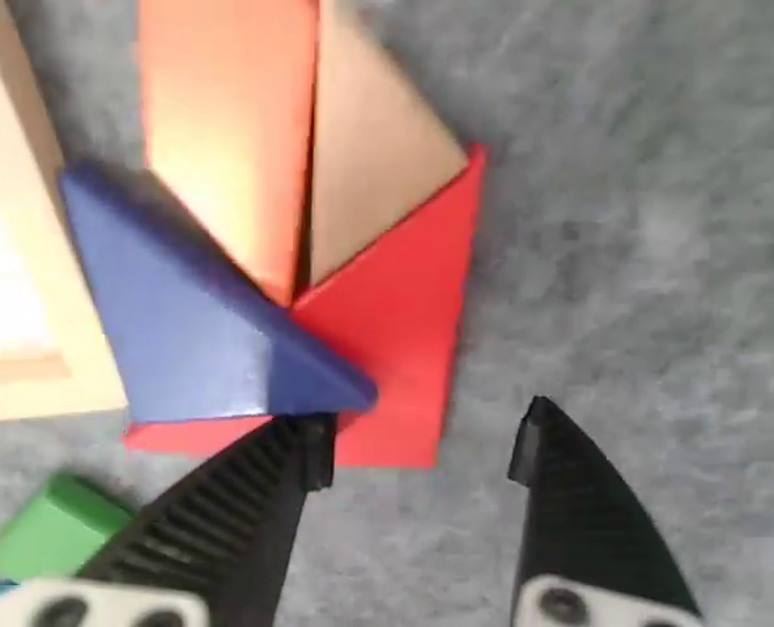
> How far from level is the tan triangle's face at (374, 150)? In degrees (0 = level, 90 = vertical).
2°
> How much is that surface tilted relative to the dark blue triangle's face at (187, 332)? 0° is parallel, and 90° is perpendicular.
7°
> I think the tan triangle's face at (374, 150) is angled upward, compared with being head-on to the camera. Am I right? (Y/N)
N
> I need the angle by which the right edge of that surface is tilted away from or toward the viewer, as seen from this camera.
Away by 1°
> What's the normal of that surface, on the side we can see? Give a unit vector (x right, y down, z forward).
(0.04, 0.53, -0.85)
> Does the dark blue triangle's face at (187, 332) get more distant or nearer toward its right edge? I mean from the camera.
Nearer
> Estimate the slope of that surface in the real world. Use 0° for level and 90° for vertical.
5°
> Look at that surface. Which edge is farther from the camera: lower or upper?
Lower
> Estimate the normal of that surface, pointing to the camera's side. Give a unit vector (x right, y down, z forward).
(-0.08, 0.51, -0.86)
